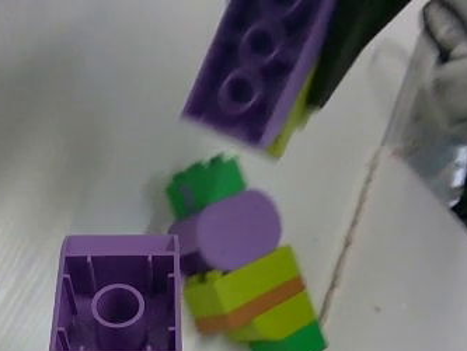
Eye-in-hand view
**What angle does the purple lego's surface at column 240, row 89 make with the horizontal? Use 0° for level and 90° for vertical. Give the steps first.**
Normal (right, down, forward): [-0.17, -0.20, -0.96]
Up: [0.61, -0.30, -0.73]
Result: 48 degrees.

